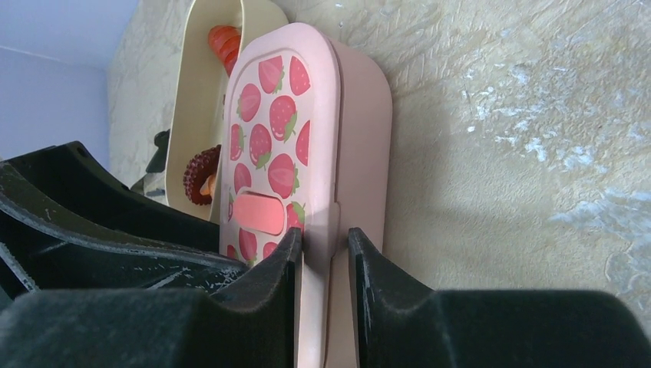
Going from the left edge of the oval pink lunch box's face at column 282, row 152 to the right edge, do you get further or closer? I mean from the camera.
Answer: closer
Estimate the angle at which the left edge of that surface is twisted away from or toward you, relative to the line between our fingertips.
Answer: away by 46 degrees
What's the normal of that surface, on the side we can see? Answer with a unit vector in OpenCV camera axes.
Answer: [-0.73, -0.01, -0.69]
